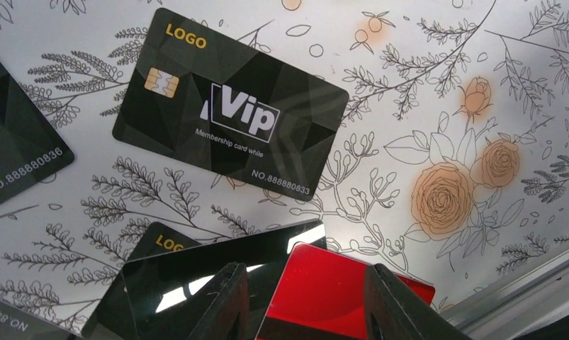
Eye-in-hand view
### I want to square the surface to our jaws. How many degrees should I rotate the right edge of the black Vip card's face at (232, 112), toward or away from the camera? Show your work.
Normal (right, down, forward): x=0.21, y=0.10, z=-0.97
Line between the fingertips: x=1.00, y=-0.01, z=-0.08
Result: turn it toward the camera by 16 deg

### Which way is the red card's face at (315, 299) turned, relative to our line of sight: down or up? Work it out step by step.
Normal (right, down, forward): x=0.21, y=0.09, z=-0.97
Result: down

